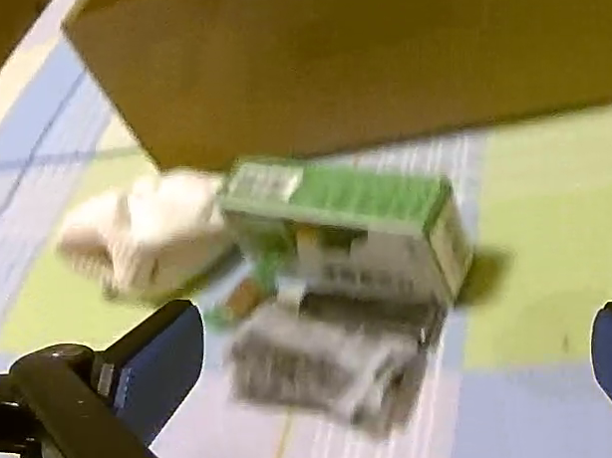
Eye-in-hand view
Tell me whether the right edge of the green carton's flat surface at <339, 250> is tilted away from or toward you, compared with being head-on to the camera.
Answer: Toward
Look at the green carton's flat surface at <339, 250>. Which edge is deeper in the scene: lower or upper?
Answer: Lower
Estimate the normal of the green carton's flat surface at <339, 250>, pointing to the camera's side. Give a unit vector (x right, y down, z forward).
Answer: x=-0.49, y=0.69, z=-0.54
